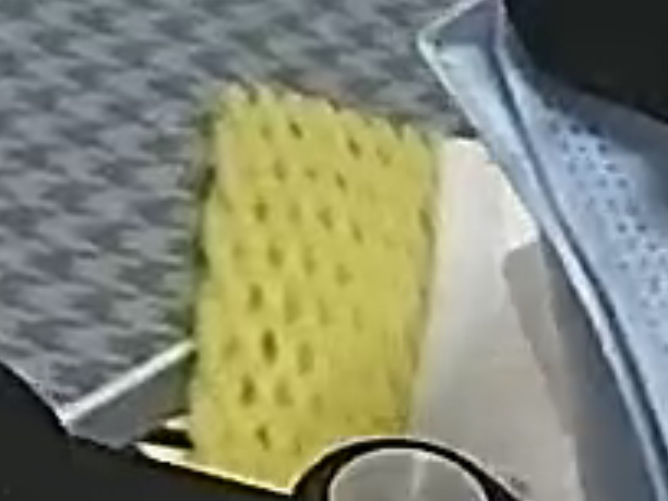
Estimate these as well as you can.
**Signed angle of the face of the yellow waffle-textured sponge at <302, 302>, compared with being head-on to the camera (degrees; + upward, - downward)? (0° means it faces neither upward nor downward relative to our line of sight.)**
36

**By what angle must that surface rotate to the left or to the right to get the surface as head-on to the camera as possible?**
turn it to the left by 20°

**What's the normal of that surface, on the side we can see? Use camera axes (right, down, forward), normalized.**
(0.28, -0.59, -0.76)

